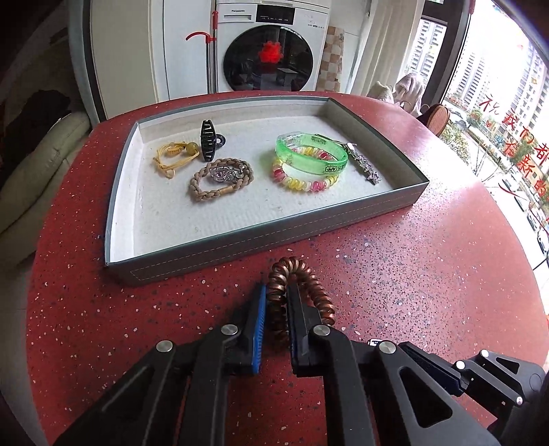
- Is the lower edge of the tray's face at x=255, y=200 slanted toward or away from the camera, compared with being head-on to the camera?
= Toward the camera.
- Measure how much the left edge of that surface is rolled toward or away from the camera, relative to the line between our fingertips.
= Toward the camera by 4 degrees.
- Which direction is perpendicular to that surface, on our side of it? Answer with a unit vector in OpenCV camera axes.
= x=0.08, y=-0.60, z=-0.79
